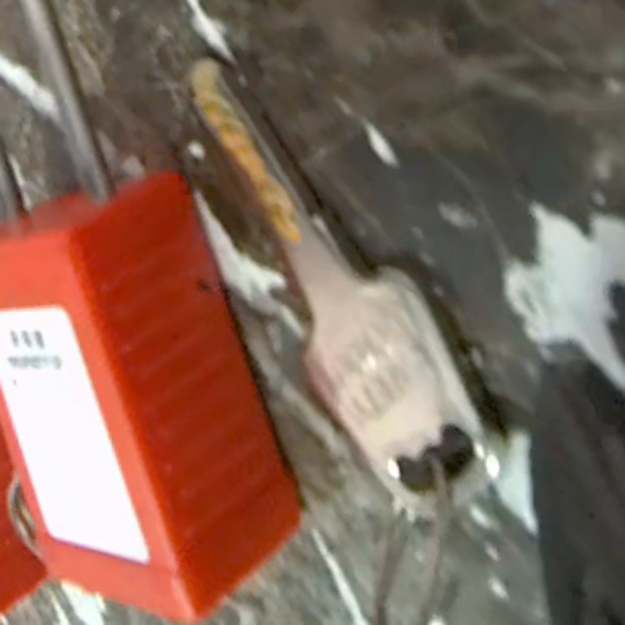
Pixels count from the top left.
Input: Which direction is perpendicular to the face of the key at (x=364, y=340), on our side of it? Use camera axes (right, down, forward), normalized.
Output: x=-0.62, y=0.41, z=-0.67
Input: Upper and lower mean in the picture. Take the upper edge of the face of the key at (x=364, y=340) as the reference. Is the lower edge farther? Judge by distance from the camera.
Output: Yes.
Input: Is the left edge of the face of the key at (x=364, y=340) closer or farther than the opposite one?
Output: Farther.
